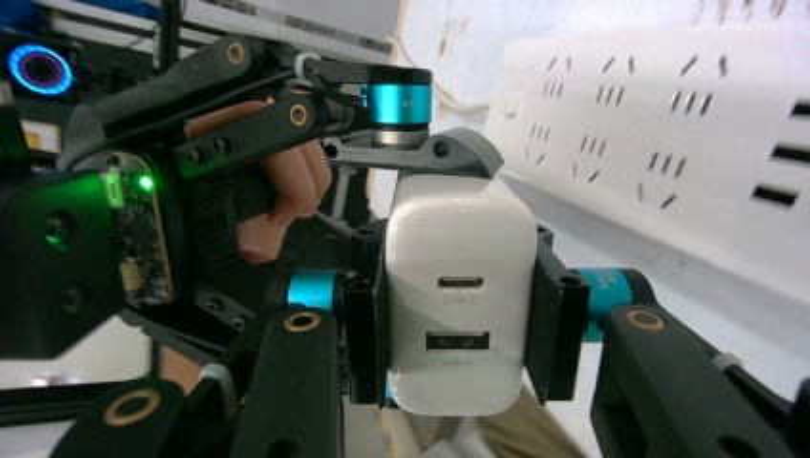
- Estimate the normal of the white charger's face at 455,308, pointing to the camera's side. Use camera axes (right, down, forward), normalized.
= x=0.01, y=0.28, z=-0.96
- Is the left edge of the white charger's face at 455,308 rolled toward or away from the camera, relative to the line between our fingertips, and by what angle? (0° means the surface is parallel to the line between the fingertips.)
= 0 deg
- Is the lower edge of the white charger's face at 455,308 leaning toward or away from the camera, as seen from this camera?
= away
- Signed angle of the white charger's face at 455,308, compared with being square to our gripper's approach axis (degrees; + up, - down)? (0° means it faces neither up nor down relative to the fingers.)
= 2
